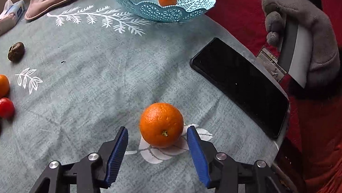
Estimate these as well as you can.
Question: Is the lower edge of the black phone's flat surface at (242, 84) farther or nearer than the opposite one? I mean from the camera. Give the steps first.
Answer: Normal (right, down, forward): (0.07, -0.41, -0.91)
Result: nearer

